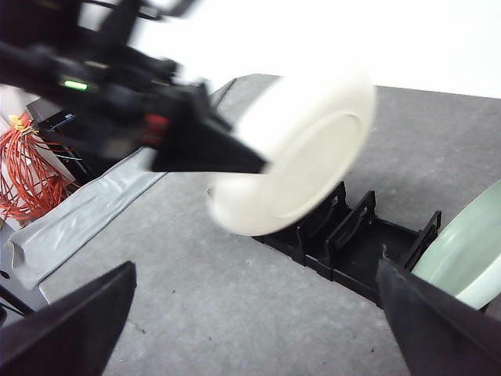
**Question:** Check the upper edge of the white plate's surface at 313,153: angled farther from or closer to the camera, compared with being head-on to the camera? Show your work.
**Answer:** Normal (right, down, forward): [0.63, 0.57, -0.54]
Result: closer to the camera

